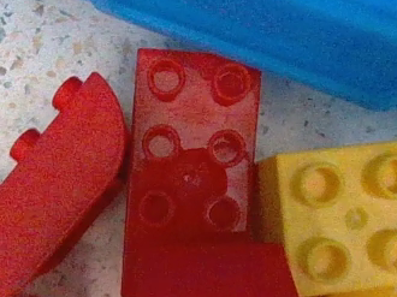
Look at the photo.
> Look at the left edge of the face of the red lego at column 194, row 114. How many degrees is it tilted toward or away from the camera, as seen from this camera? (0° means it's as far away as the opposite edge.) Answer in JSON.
{"direction": "toward", "degrees": 5}
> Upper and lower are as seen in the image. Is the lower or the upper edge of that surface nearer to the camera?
Lower.
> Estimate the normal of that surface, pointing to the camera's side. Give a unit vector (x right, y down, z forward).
(0.10, -0.12, -0.99)
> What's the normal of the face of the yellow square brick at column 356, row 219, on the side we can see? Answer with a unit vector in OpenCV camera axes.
(0.06, -0.10, -0.99)
